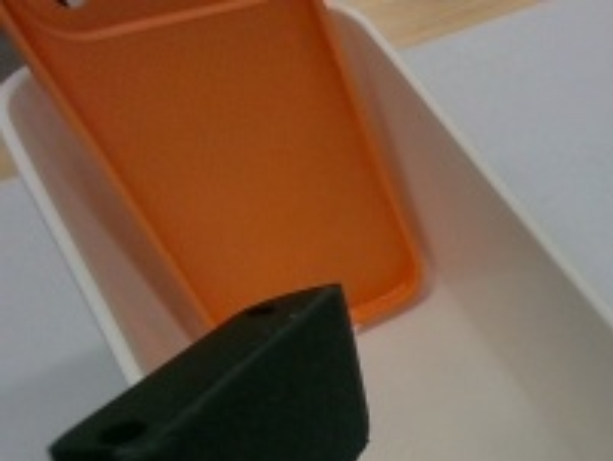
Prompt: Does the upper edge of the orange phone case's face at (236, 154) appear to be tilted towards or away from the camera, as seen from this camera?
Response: towards

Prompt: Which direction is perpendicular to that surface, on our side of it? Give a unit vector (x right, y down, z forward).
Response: x=0.17, y=0.30, z=-0.94

